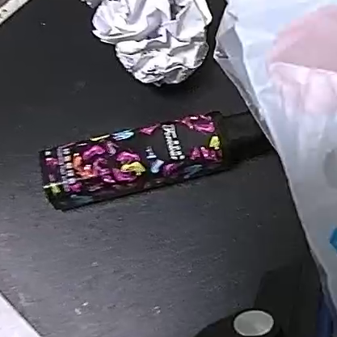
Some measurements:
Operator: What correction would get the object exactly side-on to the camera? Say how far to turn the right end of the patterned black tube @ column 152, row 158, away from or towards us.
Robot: Turn it 4 degrees towards us
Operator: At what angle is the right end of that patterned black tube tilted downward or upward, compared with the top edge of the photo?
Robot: 14 degrees up
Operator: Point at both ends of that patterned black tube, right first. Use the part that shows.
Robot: column 265, row 130 and column 41, row 186
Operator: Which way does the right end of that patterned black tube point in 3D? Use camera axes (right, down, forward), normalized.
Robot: x=0.96, y=-0.25, z=0.09
